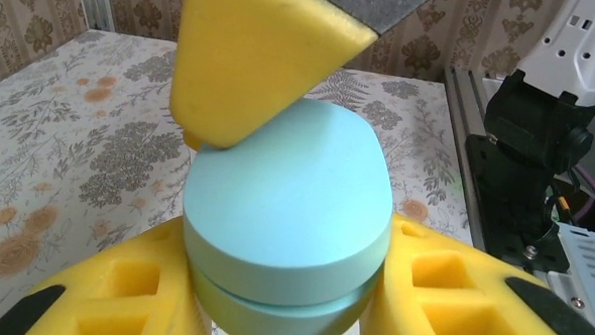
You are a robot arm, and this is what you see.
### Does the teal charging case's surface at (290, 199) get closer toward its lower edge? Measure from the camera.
Yes

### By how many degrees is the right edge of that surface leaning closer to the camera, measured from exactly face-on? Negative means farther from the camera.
-2

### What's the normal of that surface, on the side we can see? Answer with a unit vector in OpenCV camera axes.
[0.03, -0.73, -0.69]

